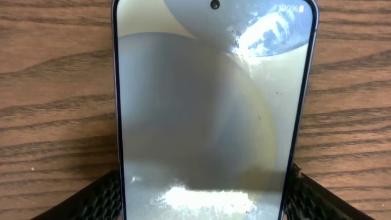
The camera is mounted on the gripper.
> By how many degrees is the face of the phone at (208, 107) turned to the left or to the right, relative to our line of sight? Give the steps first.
Normal (right, down, forward): x=0.00, y=0.24, z=-0.97
Result: 4 degrees right
